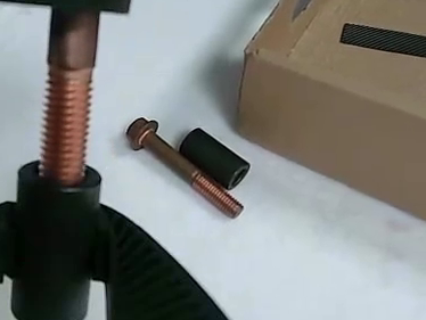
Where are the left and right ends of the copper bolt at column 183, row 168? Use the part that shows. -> column 131, row 124 and column 239, row 214
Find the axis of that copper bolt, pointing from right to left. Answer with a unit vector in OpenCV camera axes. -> [-0.75, -0.62, 0.25]
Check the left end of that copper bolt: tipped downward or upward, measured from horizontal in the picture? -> Up.
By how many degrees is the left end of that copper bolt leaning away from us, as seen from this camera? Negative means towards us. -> 17
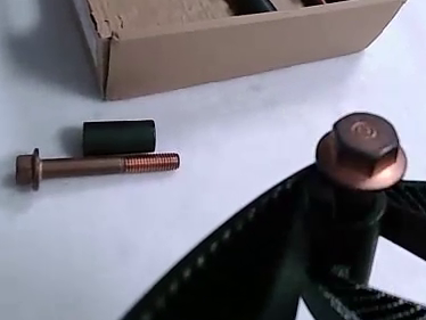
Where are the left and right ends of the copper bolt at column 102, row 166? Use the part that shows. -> column 16, row 170 and column 179, row 161
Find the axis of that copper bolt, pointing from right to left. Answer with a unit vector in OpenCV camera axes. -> [-0.97, 0.04, -0.25]
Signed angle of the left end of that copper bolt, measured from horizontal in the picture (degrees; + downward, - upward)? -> 3
